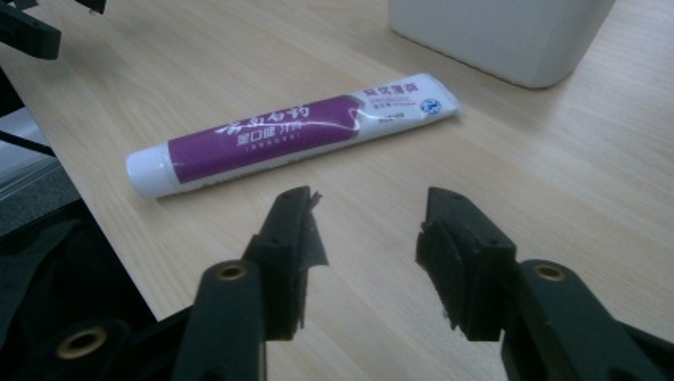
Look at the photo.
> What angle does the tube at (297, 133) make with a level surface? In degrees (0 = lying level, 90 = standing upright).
4 degrees
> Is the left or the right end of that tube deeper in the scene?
right
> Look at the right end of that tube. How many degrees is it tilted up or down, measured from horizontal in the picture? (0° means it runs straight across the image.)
15 degrees up
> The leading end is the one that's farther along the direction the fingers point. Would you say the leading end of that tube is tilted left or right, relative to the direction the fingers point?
right
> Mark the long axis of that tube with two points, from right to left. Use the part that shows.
(455, 89) and (130, 179)
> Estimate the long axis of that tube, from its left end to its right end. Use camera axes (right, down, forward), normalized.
[0.93, -0.30, 0.20]
